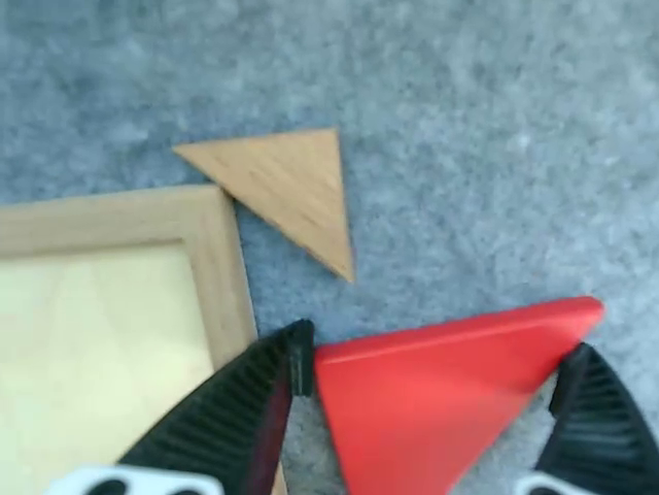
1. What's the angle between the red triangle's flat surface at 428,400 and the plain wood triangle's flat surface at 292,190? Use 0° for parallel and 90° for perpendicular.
4°
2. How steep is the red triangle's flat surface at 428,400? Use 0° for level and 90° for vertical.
5°
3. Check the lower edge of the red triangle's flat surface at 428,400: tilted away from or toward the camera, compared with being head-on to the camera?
Away
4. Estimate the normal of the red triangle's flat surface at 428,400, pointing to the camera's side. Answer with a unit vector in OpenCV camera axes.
[-0.05, 0.37, -0.93]
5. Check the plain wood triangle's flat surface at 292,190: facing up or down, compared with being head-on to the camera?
Down
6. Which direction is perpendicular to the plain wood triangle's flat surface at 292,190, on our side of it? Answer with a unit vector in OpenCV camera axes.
[-0.04, 0.30, -0.95]
